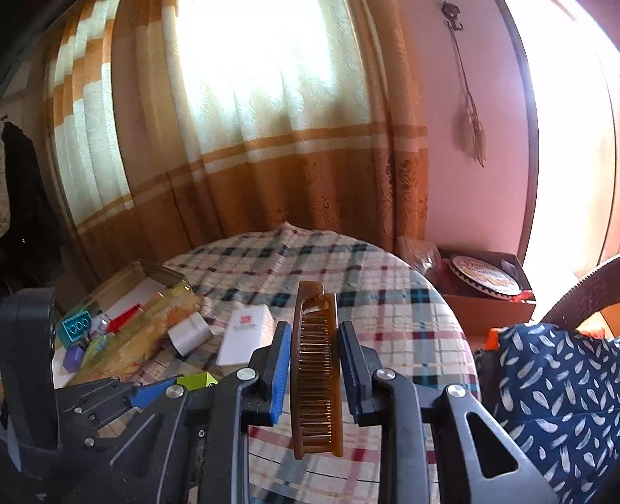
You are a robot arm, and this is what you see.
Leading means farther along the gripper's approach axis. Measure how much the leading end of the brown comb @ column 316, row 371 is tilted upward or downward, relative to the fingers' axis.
up by 33°
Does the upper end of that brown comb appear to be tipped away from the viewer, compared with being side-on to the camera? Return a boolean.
true
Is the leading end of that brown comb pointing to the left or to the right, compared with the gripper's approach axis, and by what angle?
left by 1°
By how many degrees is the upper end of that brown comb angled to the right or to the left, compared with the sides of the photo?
left by 1°
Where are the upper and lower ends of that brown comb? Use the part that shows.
column 314, row 281 and column 317, row 459
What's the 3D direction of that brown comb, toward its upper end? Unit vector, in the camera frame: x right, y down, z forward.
[0.00, -0.70, 0.71]
